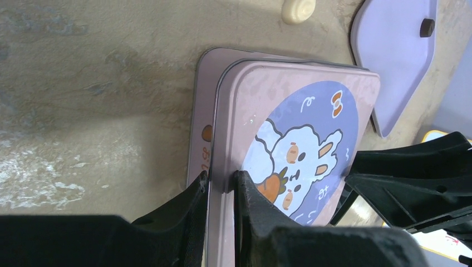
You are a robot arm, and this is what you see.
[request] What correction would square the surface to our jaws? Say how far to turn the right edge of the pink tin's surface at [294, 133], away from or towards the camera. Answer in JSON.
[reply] {"turn": "towards", "degrees": 37}
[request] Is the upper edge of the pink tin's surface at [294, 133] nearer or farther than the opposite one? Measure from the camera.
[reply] nearer
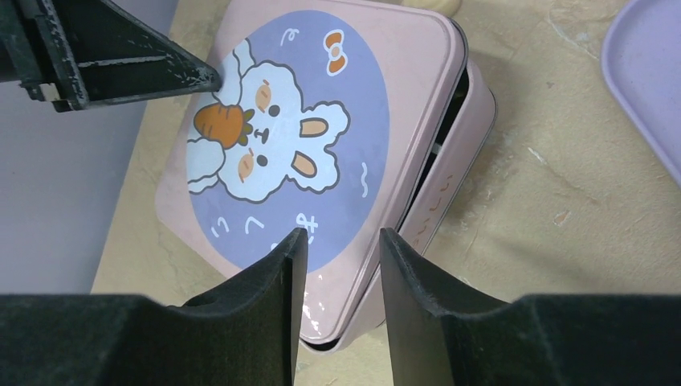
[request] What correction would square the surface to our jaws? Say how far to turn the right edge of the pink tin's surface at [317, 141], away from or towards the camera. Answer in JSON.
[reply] {"turn": "away", "degrees": 34}
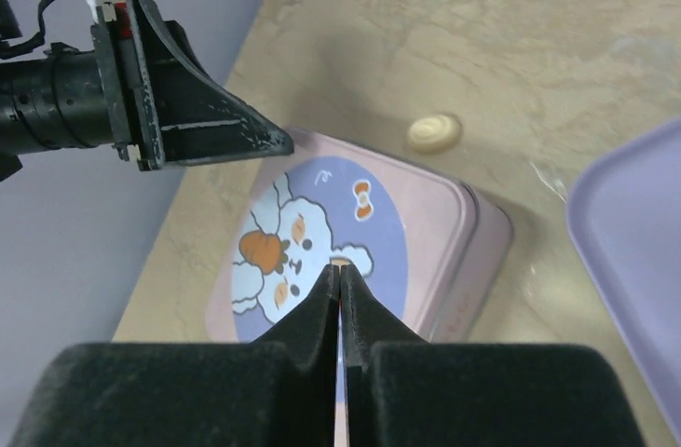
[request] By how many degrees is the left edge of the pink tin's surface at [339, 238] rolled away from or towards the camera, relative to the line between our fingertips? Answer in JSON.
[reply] {"direction": "away", "degrees": 39}
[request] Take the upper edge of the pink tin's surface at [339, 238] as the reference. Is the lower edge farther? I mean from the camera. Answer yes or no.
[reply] no
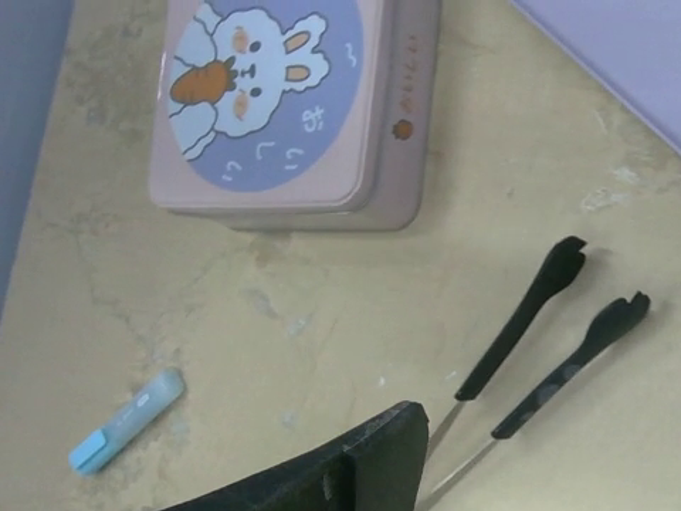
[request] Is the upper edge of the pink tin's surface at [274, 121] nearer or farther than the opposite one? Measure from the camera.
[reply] farther
